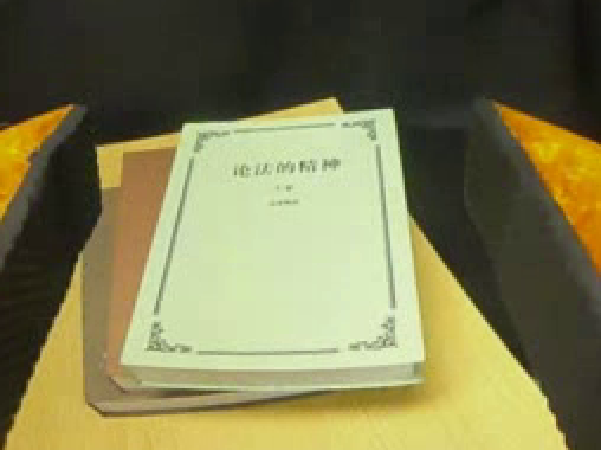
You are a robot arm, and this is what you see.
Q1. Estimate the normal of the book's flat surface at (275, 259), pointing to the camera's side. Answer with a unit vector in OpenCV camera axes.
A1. (-0.15, -0.60, -0.79)

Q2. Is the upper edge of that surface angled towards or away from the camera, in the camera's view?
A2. away from the camera

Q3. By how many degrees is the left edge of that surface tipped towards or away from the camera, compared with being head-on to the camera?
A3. away from the camera by 11 deg

